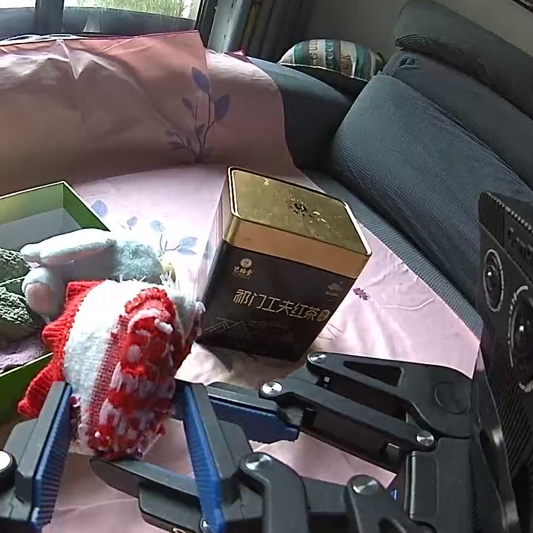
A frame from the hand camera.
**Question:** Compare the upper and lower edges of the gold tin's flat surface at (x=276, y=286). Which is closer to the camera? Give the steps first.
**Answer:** Normal (right, down, forward): (0.09, 0.62, -0.78)
Result: The upper edge

